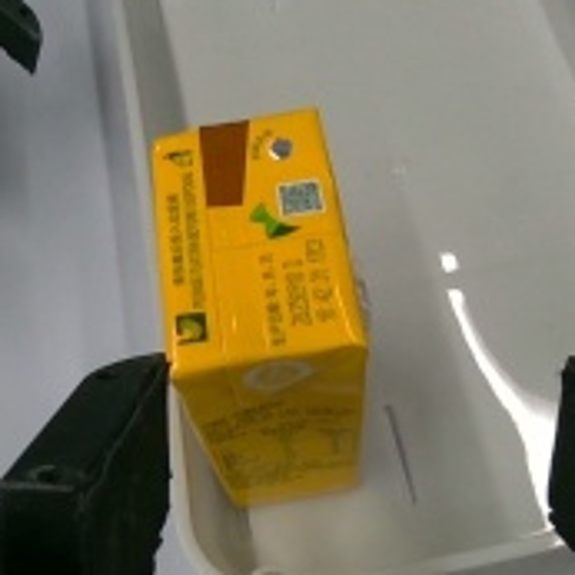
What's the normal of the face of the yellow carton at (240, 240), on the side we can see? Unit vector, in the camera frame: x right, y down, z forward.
(-0.06, -0.52, -0.85)
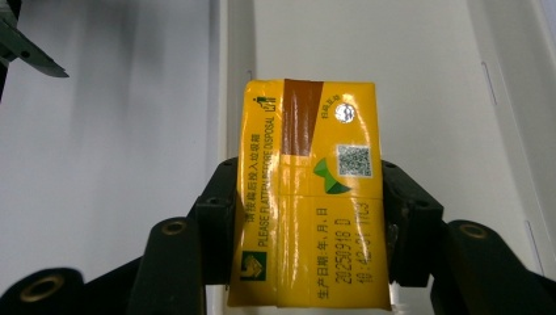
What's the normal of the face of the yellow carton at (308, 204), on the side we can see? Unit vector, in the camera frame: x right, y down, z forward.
(-0.04, -0.28, -0.96)
